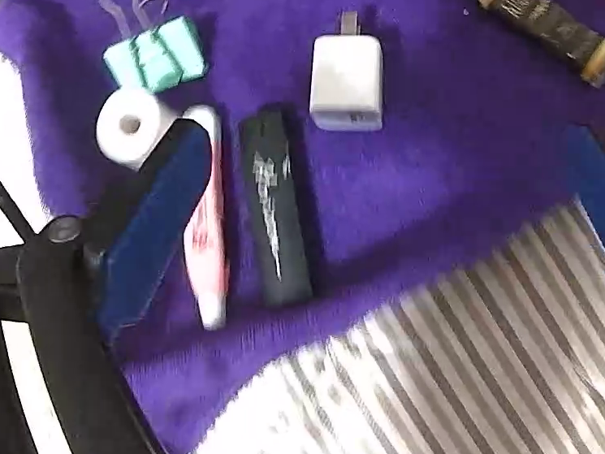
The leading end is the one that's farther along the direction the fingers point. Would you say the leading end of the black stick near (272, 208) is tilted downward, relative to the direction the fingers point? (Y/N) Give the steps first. Ends: upper (259, 109); lower (289, 306)
Axis, lower to upper (right, down, forward): (-0.15, -0.98, 0.11)
Fingers: (0.14, -0.68, 0.72)
Result: N
